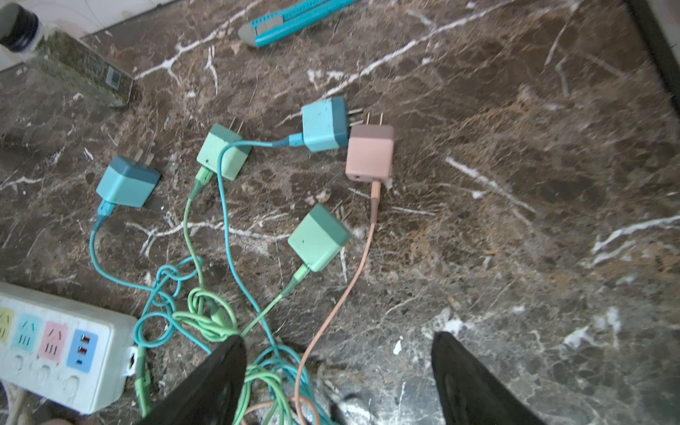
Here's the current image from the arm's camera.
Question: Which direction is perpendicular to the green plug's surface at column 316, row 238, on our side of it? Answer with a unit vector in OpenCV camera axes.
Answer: (-0.21, -0.16, -0.96)

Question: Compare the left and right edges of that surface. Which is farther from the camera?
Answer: The left edge

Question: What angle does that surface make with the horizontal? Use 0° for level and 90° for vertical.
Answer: 1 degree

